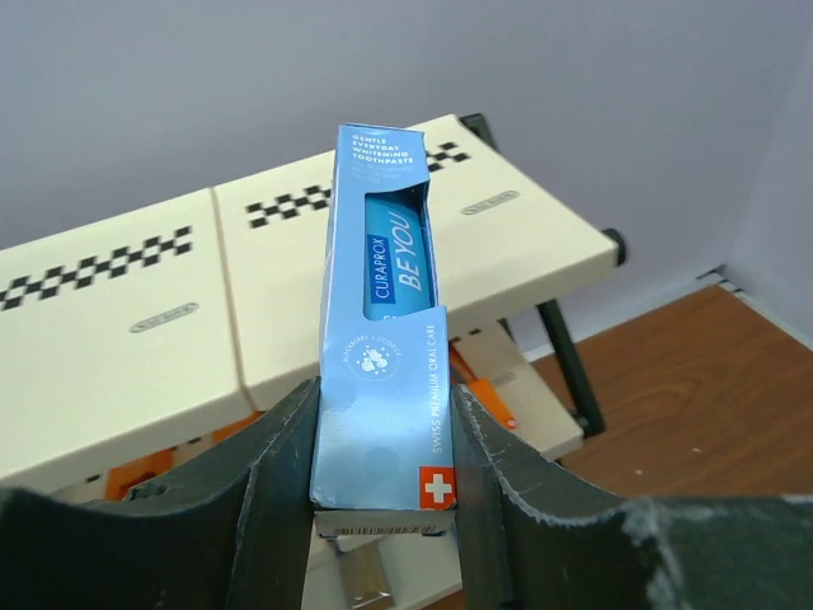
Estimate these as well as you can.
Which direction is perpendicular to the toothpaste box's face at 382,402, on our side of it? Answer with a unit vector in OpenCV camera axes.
(0.13, -0.58, -0.80)
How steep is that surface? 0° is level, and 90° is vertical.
19 degrees.
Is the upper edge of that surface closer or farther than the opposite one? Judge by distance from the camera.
Farther.
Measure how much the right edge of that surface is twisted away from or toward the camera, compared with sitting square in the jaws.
Away by 7 degrees.
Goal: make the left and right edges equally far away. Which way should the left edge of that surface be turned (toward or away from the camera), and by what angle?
Turn it away from the camera by 6 degrees.
